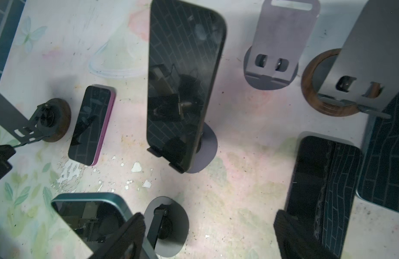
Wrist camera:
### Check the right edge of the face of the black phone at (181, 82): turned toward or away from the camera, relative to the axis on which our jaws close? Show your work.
Normal (right, down, forward): (-0.55, 0.36, -0.76)
Line between the fingertips: (1.00, 0.00, -0.04)
Result: Toward the camera.

